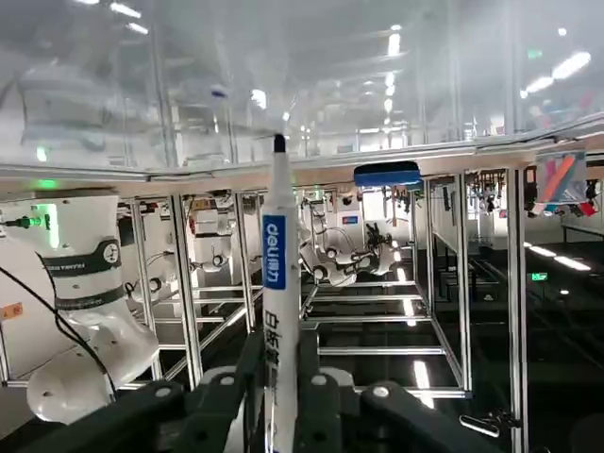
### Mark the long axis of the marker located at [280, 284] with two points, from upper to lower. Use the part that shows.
[280, 134] and [281, 452]

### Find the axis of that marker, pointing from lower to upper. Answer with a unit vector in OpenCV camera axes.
[0.01, -0.99, -0.11]

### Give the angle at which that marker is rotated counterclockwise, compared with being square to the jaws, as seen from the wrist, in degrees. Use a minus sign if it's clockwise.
-1

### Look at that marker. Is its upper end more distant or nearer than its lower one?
nearer

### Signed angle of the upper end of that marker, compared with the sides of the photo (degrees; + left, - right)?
0

